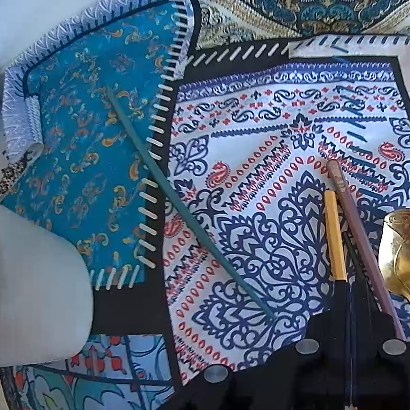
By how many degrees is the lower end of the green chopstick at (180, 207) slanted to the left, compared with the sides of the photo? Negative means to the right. -36
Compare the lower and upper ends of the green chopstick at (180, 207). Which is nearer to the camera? the lower end
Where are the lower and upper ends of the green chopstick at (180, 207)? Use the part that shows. (274, 318) and (106, 85)
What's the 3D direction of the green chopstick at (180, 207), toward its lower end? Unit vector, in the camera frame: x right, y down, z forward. [0.57, 0.68, -0.46]
